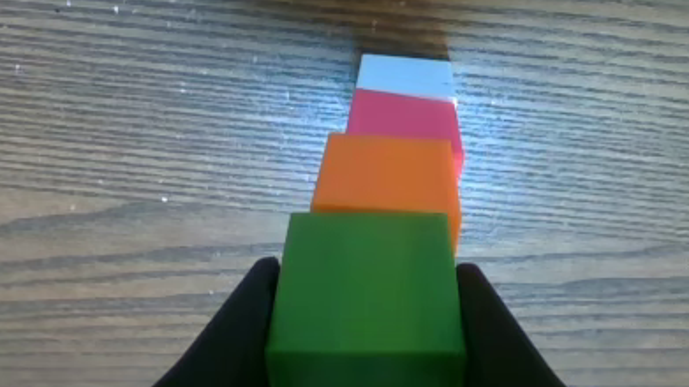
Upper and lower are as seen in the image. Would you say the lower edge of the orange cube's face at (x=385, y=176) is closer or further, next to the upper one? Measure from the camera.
Closer
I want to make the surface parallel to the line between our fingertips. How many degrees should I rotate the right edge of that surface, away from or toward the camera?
Turn it 1 degree toward the camera
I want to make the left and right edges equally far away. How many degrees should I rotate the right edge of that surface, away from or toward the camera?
Turn it 4 degrees toward the camera
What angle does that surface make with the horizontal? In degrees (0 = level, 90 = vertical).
84 degrees
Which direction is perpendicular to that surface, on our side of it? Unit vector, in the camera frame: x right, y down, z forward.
(0.00, -0.78, -0.63)
